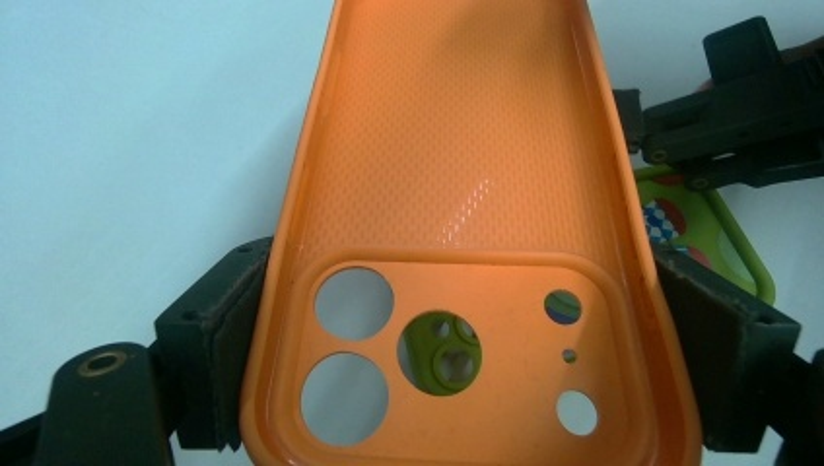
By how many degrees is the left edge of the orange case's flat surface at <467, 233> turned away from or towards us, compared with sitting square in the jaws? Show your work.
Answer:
Normal (right, down, forward): [0.00, -0.43, -0.90]
Line between the fingertips: [1.00, 0.00, 0.00]
Result: 0 degrees
